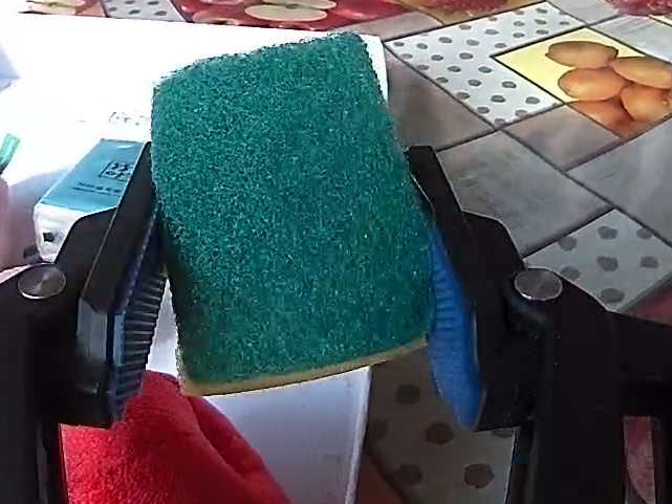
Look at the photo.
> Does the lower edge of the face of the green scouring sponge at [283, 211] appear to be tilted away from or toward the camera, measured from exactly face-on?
toward
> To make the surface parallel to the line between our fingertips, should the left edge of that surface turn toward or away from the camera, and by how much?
turn it toward the camera by 6 deg
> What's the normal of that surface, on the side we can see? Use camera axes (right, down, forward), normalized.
x=-0.01, y=-0.20, z=-0.98
